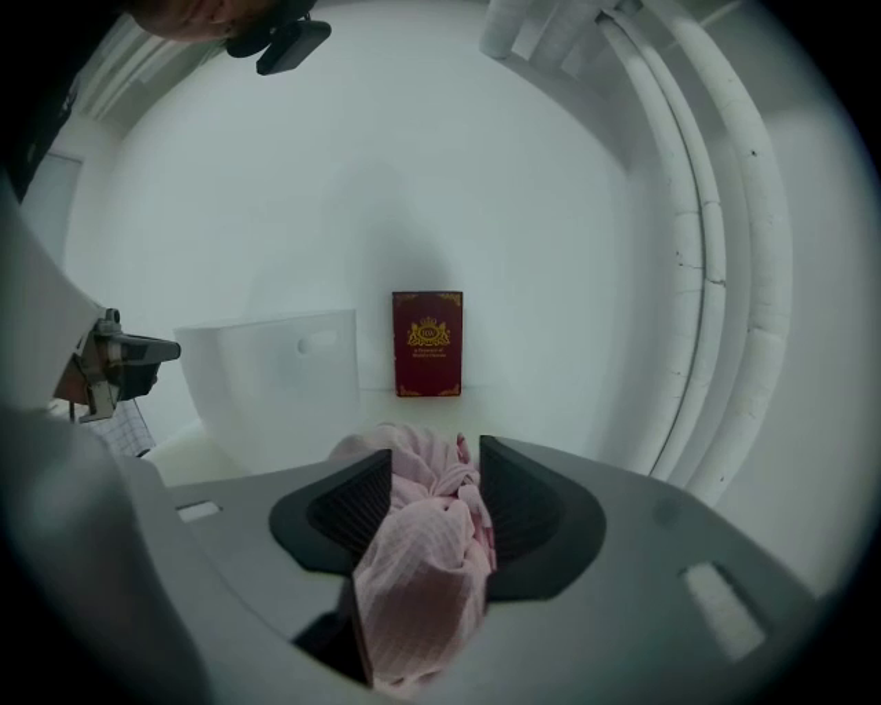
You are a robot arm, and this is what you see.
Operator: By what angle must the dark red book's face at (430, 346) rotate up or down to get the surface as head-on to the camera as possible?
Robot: Turn it 13 degrees up
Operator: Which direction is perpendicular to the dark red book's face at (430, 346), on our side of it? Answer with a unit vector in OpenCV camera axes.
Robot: [0.04, 0.25, -0.97]
